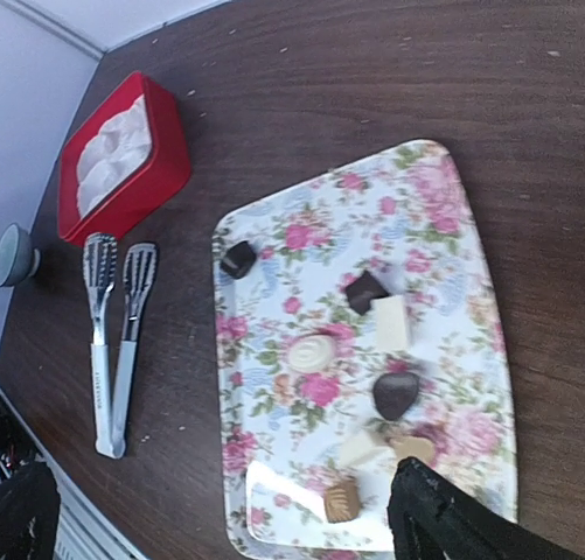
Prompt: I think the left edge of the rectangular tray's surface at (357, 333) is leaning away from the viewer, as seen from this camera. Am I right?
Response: yes

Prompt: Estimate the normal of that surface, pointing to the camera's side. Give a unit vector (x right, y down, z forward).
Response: x=-0.48, y=-0.23, z=-0.85

